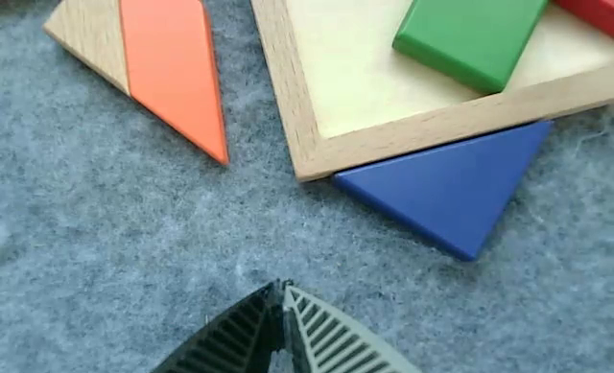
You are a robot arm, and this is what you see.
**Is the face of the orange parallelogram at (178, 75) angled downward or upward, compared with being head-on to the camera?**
up

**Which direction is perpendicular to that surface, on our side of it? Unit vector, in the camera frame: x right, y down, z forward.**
[-0.02, -0.13, -0.99]

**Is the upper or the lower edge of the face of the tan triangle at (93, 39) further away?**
upper

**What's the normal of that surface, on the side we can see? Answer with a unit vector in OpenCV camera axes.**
[-0.03, -0.13, -0.99]

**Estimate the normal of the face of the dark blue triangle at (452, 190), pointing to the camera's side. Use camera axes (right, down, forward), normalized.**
[-0.03, -0.19, -0.98]

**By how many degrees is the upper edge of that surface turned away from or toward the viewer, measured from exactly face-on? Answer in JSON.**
{"direction": "away", "degrees": 10}

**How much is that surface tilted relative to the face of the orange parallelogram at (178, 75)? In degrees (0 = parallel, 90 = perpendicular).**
3 deg

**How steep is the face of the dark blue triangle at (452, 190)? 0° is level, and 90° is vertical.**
2 deg

